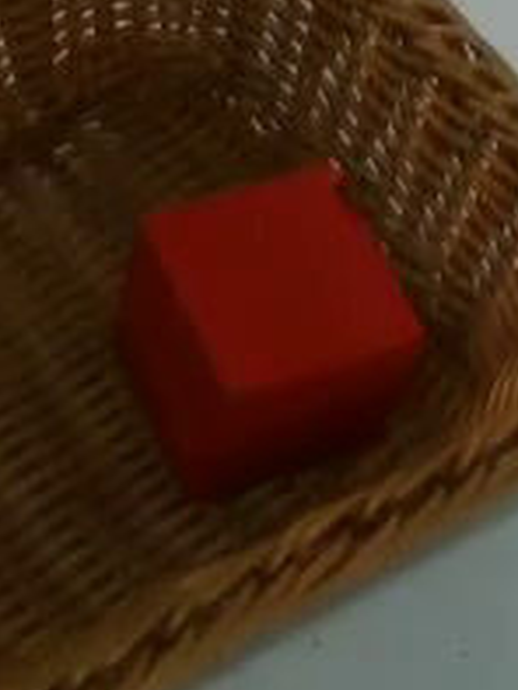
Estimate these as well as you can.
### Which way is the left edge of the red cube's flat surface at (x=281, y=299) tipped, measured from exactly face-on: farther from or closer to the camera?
Closer to the camera.

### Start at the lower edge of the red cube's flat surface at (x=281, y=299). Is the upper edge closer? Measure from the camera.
No.

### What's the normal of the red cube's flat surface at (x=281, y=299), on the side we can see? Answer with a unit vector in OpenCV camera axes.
[0.14, -0.53, -0.83]

